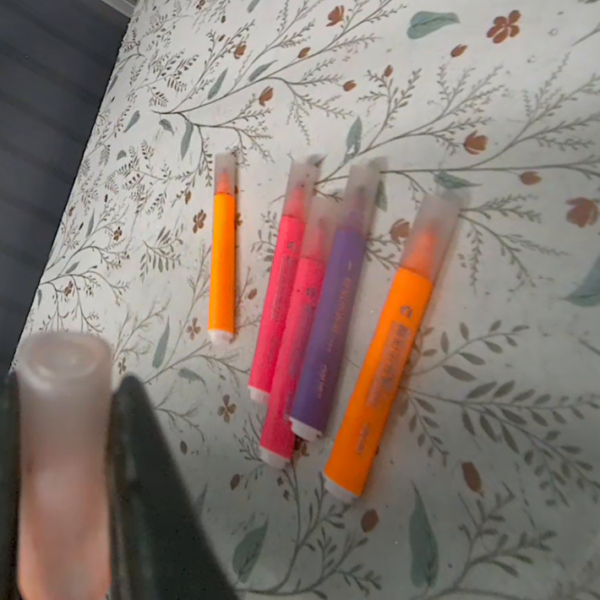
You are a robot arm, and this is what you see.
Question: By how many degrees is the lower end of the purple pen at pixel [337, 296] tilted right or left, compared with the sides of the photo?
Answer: Left by 13 degrees.

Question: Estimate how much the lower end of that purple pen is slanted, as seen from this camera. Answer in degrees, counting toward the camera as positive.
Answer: 8

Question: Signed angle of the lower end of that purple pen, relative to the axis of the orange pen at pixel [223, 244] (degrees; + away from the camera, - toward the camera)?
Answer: 17

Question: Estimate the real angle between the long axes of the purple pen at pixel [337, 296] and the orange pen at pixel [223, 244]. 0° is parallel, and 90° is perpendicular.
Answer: 24 degrees.

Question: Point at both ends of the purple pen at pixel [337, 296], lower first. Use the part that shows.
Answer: [305, 440] and [367, 163]

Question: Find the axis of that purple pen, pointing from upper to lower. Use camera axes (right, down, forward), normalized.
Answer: [-0.29, 0.95, -0.11]

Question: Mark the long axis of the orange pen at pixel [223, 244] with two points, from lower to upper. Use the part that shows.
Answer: [221, 343] and [226, 152]

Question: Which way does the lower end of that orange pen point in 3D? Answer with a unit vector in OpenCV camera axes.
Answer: [0.00, 0.91, -0.40]

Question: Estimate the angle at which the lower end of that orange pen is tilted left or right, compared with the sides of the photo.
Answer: Left by 1 degree.

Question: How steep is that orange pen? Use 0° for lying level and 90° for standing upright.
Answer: 0 degrees.

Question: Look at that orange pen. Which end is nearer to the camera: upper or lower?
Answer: Lower.

